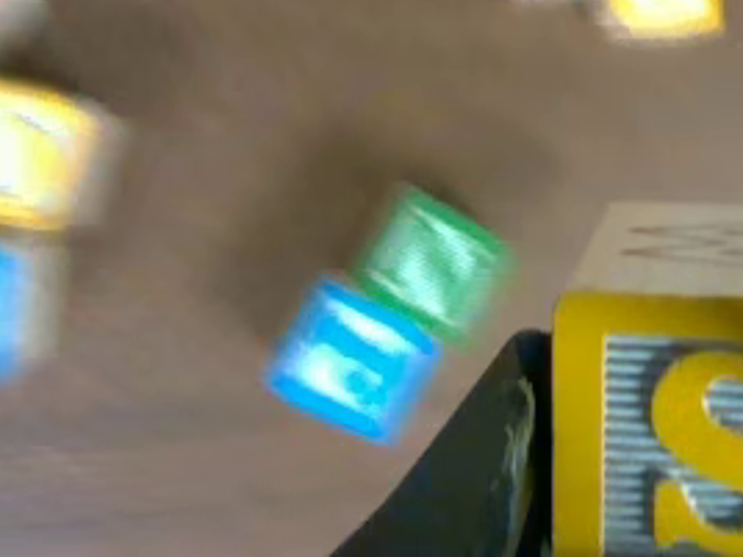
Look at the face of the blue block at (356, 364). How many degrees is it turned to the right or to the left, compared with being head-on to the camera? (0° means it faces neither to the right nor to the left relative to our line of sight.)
0 deg.
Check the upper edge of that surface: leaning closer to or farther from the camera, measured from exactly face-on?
Closer.
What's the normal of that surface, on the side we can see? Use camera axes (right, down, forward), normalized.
x=0.00, y=0.17, z=-0.99
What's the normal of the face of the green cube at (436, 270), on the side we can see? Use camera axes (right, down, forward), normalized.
x=0.00, y=0.16, z=-0.99
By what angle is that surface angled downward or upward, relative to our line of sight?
9 deg down.
